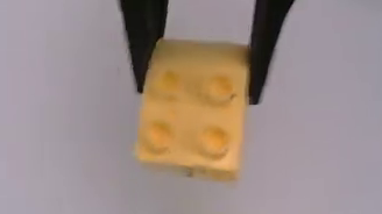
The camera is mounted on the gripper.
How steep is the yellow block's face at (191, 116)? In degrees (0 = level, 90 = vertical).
10°
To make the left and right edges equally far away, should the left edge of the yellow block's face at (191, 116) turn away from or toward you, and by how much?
turn it toward me by 5°
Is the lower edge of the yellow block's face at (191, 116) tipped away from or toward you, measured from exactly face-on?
toward me
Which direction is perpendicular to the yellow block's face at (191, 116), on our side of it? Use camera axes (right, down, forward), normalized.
x=-0.09, y=-0.34, z=-0.94
